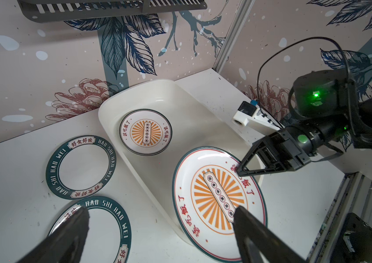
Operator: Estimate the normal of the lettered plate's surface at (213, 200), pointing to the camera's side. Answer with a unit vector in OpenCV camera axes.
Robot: x=0.36, y=-0.55, z=-0.75
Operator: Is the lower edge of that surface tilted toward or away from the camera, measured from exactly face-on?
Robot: Toward.
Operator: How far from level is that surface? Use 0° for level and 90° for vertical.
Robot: 5°.
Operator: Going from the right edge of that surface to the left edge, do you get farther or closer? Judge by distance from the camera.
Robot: Closer.
